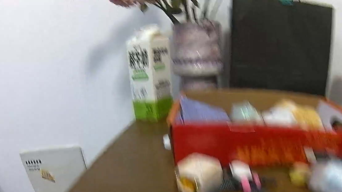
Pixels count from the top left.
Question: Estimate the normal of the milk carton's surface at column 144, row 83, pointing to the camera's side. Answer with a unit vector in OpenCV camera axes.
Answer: x=-0.56, y=0.22, z=-0.80

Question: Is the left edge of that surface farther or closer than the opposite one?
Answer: Farther.

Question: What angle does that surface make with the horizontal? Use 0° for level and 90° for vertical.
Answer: 90 deg.

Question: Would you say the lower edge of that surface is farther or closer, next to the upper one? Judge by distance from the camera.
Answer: Farther.

